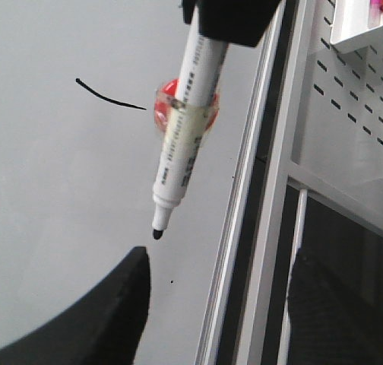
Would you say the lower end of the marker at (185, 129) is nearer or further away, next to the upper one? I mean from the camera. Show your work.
Ends: lower (156, 239); upper (215, 14)
Axis, upper to lower (right, down, forward): x=-0.24, y=0.83, z=0.50
Result: further away
